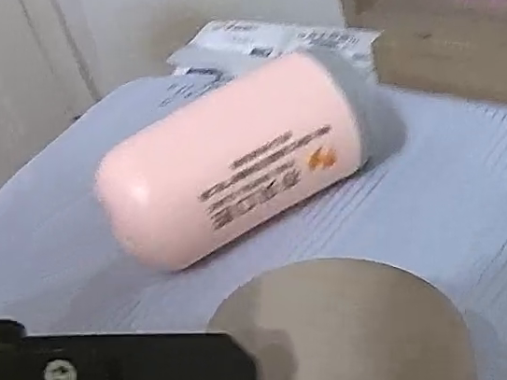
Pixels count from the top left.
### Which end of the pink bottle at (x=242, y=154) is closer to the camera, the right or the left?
the left end

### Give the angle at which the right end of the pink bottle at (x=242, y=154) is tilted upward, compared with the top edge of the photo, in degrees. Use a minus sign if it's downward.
30

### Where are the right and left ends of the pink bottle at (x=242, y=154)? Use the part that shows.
(x=376, y=82) and (x=112, y=234)

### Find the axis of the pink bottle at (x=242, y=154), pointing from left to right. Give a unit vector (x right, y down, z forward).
x=0.85, y=-0.51, z=0.17

